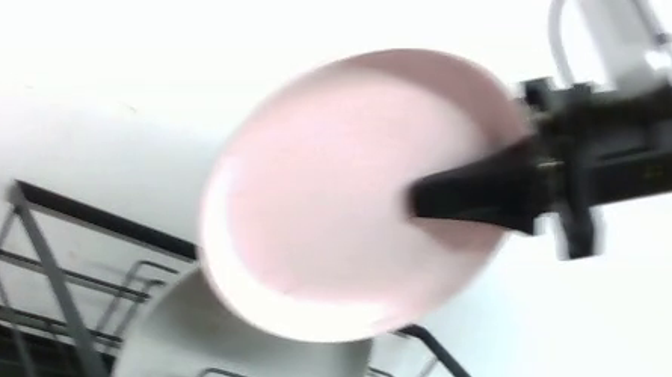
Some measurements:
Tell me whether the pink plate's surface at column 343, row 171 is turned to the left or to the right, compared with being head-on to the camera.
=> Right.
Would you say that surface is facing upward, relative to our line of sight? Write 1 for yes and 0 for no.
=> 0
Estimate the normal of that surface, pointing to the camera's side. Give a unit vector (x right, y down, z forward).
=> (0.19, 0.49, -0.85)
